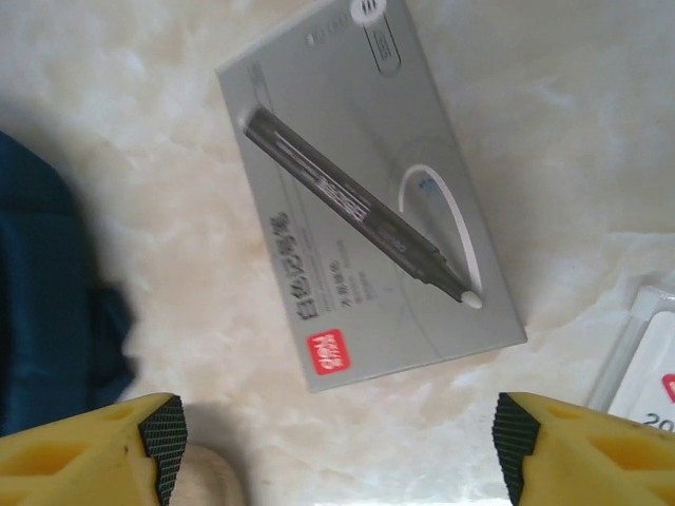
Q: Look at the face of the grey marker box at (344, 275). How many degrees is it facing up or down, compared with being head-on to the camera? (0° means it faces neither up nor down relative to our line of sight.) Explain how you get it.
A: Normal (right, down, forward): [-0.40, -0.06, -0.92]
Result: 1° up
